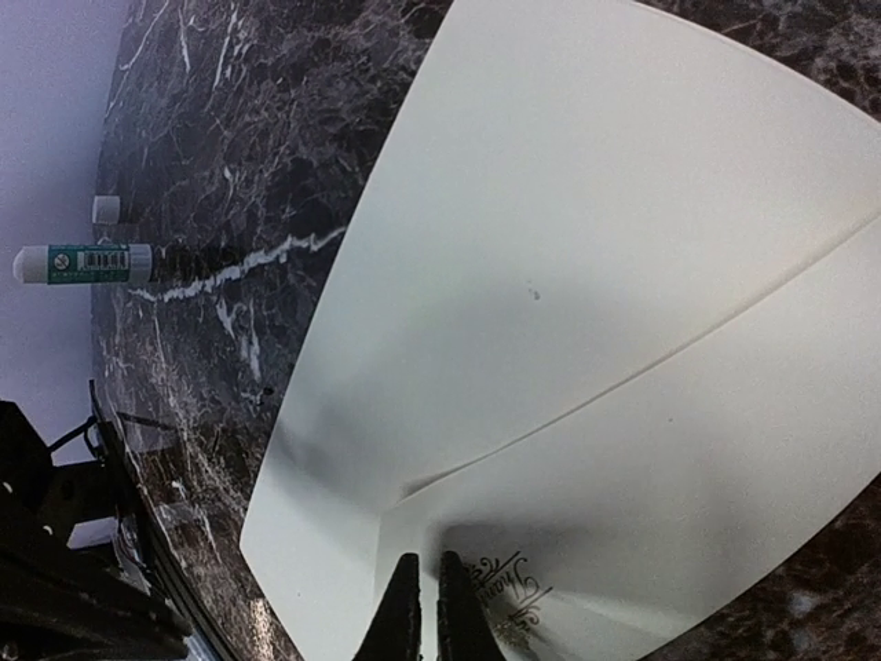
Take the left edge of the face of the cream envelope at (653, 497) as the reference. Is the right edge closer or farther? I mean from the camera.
closer

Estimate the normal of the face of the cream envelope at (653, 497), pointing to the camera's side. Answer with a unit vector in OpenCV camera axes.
(-0.64, 0.06, -0.76)

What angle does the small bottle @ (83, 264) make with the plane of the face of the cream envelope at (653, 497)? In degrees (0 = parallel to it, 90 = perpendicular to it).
88°

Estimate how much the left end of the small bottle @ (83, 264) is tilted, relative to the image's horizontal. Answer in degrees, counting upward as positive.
-1

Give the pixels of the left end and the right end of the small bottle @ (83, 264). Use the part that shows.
(14, 266) and (151, 263)

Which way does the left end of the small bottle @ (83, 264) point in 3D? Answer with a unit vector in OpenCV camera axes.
(-0.67, 0.06, -0.74)

